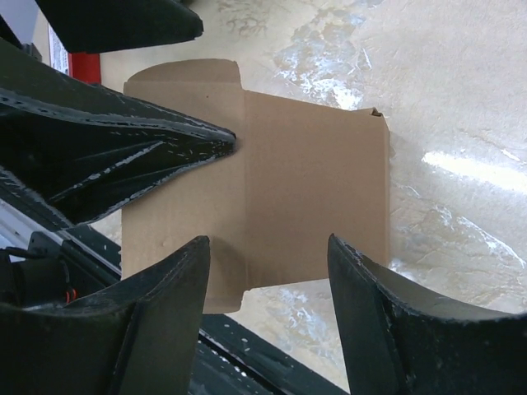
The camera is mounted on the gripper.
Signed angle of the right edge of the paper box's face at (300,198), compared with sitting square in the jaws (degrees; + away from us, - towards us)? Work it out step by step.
Normal (right, down, forward): x=0.51, y=-0.02, z=-0.86
Line between the fingertips: x=1.00, y=0.00, z=-0.02
Result: 32

